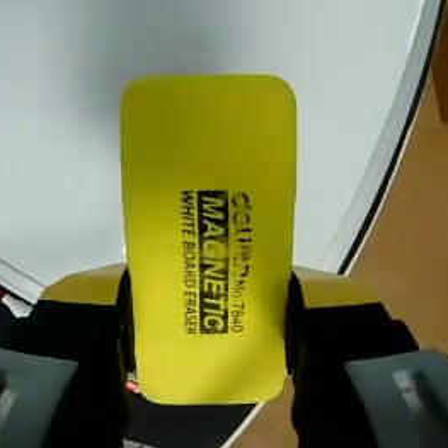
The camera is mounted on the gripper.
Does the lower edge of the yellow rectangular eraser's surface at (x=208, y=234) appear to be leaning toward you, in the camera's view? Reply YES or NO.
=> NO
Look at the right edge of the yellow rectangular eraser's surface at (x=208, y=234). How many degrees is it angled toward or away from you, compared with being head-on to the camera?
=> away by 3 degrees
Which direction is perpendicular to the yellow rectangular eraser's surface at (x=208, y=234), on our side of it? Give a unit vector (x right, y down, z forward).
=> [0.09, 0.23, -0.97]
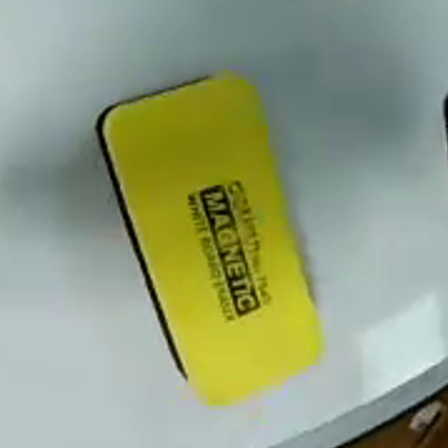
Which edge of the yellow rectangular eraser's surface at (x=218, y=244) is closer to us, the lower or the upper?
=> upper
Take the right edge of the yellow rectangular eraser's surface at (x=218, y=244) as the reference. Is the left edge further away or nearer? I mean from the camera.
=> nearer
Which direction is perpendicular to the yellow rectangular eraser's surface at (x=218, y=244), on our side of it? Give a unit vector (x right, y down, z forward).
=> [0.32, 0.18, -0.93]
